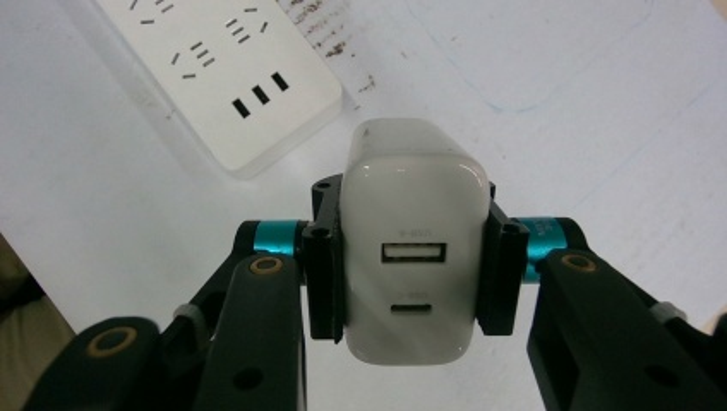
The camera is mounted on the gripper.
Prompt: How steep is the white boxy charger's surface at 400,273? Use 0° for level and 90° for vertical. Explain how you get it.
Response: Normal (right, down, forward): (-0.01, 0.31, -0.95)
Up: (0.09, -0.11, -0.99)
Result: 25 degrees

